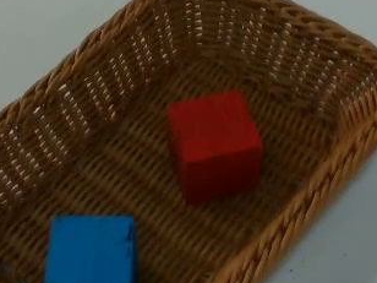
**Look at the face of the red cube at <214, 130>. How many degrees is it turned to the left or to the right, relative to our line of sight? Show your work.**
Normal (right, down, forward): (0.00, -0.60, -0.80)
Result: to the right by 2°

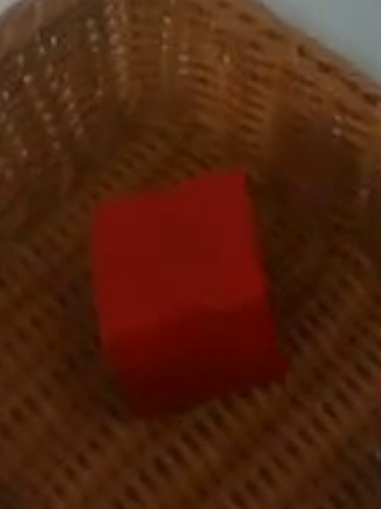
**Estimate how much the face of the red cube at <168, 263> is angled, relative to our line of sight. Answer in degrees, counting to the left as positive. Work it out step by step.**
Normal (right, down, forward): (-0.20, -0.52, -0.83)
Result: 14

